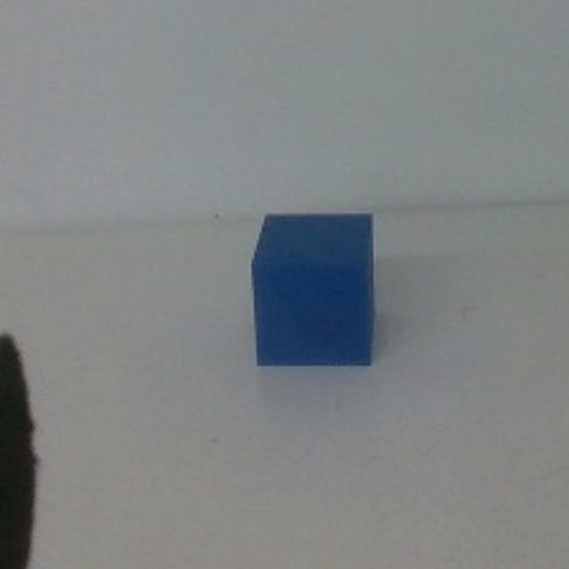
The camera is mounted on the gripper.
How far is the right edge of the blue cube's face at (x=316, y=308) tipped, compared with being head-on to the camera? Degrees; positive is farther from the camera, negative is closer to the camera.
-4
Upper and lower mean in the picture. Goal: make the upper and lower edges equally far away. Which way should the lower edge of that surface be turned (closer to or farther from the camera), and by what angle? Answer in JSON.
{"turn": "closer", "degrees": 34}
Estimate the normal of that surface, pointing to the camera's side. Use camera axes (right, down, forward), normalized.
x=-0.09, y=0.55, z=-0.83
